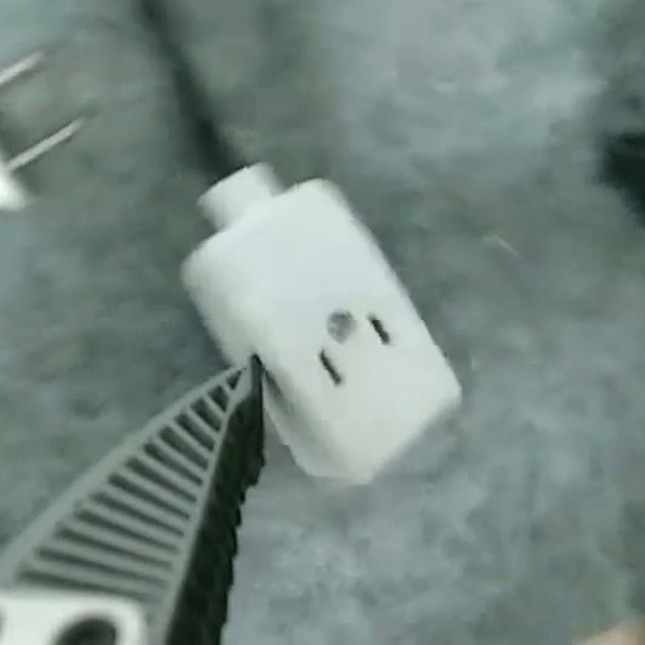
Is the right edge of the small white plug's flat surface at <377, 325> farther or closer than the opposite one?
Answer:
Farther.
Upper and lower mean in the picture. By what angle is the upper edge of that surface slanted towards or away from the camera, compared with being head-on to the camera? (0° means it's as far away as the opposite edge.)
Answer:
Away by 2°.
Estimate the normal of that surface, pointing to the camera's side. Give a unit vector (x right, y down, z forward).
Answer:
x=0.32, y=-0.04, z=-0.95
